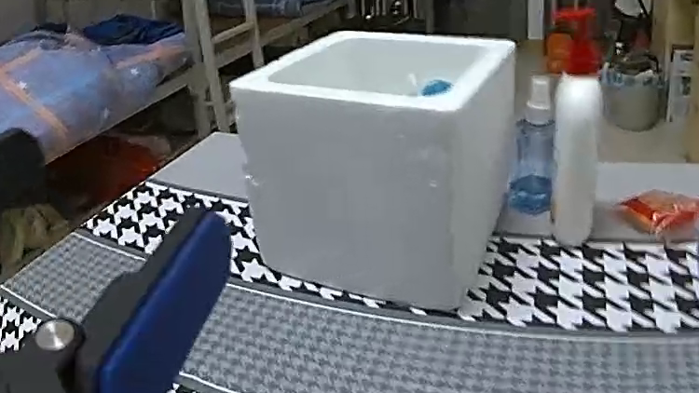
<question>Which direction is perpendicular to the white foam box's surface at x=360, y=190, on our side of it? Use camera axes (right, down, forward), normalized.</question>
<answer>x=-0.45, y=0.46, z=-0.77</answer>
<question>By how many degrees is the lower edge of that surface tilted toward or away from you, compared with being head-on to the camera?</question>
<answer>away by 30°</answer>
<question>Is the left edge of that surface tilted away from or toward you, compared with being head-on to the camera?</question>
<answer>away</answer>
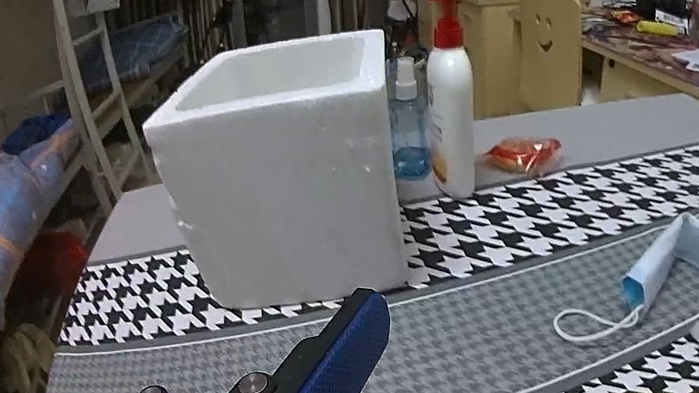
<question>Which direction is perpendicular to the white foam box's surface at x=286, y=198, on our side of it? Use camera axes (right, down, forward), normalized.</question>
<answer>x=-0.02, y=0.54, z=-0.84</answer>
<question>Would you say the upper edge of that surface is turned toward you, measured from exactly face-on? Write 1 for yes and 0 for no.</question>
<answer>1</answer>
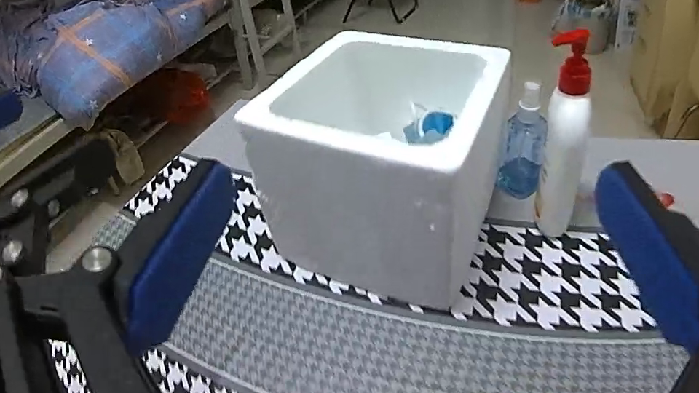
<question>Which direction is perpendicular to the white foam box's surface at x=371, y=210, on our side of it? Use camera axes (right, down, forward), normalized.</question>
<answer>x=-0.46, y=0.64, z=-0.62</answer>
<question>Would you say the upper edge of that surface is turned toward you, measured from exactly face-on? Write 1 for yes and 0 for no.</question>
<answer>1</answer>
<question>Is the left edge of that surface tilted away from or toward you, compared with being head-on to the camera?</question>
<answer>away</answer>
